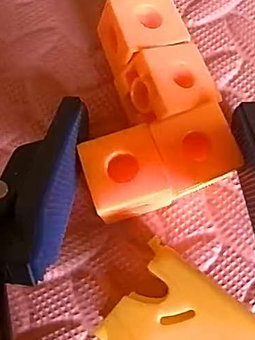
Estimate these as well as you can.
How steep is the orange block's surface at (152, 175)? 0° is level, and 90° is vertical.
6°

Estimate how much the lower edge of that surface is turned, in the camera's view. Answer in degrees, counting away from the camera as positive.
-6

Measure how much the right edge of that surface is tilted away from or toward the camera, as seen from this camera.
3° away from the camera

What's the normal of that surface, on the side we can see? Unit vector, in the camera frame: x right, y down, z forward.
[0.00, -0.12, -0.99]

